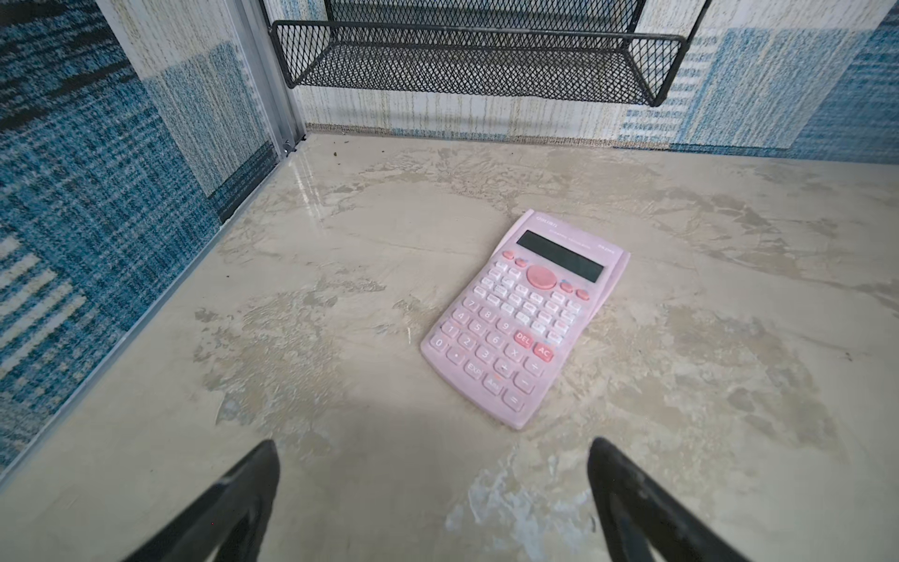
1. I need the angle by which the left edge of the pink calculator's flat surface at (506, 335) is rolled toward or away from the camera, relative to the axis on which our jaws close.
away from the camera by 3°
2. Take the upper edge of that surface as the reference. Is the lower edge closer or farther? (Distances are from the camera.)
closer
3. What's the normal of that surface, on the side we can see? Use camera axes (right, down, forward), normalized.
(-0.03, -0.63, -0.77)
